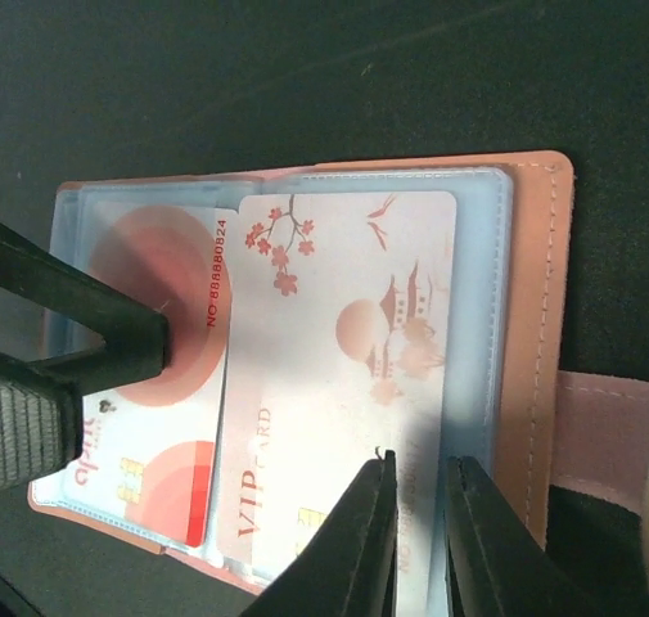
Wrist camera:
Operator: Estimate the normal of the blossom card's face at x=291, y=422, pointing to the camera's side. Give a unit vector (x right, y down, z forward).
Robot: x=-0.56, y=-0.04, z=-0.83
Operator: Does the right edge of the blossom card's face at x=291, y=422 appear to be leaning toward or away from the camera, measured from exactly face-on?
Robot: Toward.
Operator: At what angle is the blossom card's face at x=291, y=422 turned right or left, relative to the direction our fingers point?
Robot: 27° left.
